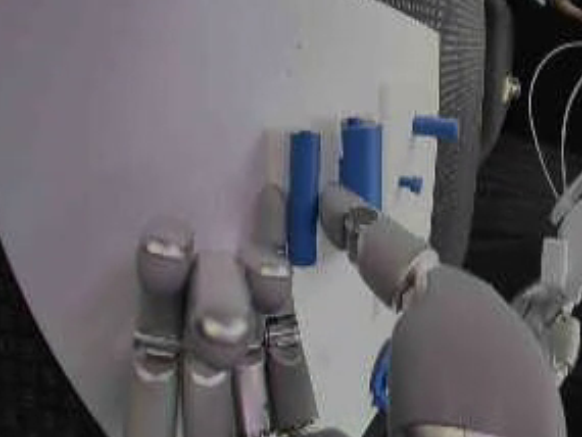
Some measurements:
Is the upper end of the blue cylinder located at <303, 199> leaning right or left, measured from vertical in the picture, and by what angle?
right by 1 degree
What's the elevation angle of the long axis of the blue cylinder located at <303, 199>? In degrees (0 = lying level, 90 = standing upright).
1 degree
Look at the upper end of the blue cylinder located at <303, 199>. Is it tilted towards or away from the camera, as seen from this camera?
towards
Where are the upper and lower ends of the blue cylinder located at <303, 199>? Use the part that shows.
<304, 131> and <301, 266>
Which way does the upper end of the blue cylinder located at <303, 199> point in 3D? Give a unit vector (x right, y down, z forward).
(0.01, -0.98, -0.21)
